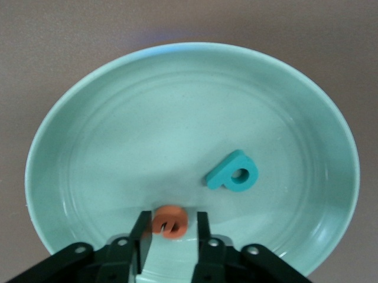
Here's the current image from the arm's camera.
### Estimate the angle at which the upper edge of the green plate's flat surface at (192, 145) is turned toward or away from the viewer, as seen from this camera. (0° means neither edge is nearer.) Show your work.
Normal (right, down, forward): x=0.00, y=0.40, z=-0.91
Result: 25° toward

